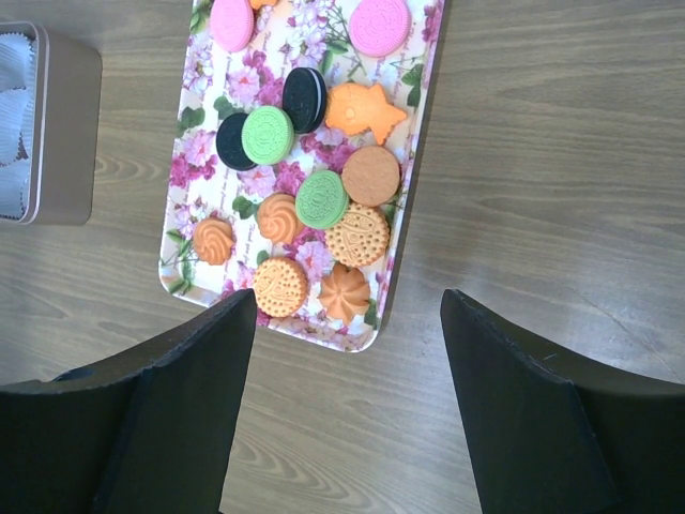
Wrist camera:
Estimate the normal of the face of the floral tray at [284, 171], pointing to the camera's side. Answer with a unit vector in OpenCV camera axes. (-0.41, 0.04, -0.91)
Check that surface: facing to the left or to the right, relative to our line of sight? left
